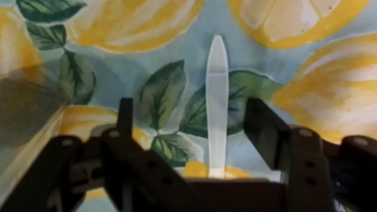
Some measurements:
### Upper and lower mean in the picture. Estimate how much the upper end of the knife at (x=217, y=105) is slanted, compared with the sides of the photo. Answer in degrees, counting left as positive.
0

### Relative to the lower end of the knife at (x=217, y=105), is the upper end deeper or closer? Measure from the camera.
Closer.

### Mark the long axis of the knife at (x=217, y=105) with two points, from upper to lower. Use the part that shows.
(x=217, y=35) and (x=216, y=178)

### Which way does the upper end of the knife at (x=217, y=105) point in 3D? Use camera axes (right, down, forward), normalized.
(-0.02, -0.92, -0.39)

